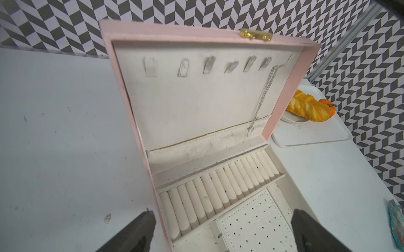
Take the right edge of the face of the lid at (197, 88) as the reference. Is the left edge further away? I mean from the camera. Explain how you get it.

Normal (right, down, forward): (0.42, 0.67, -0.61)
Result: No

